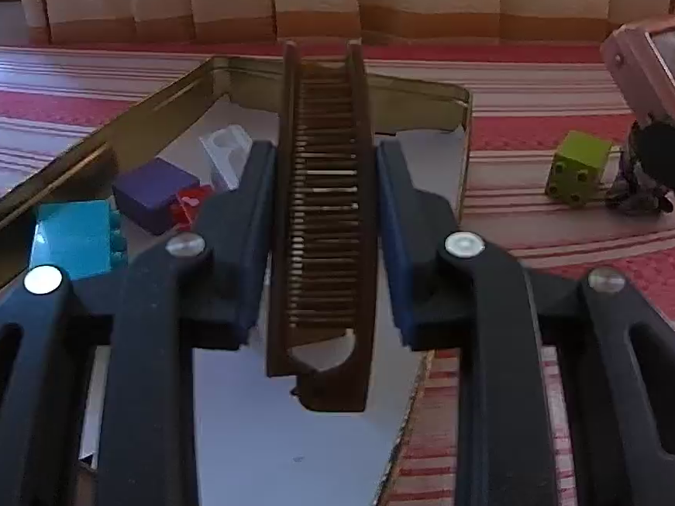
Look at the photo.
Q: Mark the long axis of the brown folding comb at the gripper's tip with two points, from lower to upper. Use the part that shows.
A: <317, 412> and <330, 42>
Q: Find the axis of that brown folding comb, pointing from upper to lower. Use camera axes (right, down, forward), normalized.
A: (-0.02, 0.97, -0.25)
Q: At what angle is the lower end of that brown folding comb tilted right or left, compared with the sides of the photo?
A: 2 deg left
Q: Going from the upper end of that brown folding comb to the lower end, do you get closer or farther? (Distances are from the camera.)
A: Closer
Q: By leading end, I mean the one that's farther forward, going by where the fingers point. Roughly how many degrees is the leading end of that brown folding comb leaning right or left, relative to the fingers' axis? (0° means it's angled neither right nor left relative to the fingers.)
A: 2 deg right
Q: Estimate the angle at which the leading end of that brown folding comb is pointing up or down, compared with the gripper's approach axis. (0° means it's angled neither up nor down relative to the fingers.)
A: 34 deg up
